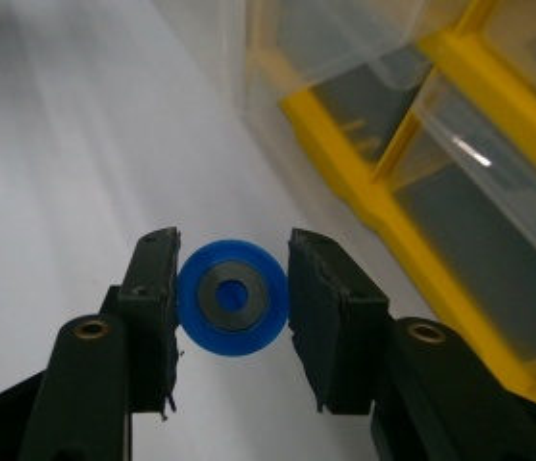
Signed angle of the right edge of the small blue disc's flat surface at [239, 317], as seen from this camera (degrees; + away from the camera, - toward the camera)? 1
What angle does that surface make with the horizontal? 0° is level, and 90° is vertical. 17°
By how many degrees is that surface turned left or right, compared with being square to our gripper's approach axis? left by 7°
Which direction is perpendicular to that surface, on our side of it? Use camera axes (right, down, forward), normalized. (0.08, -0.16, -0.98)
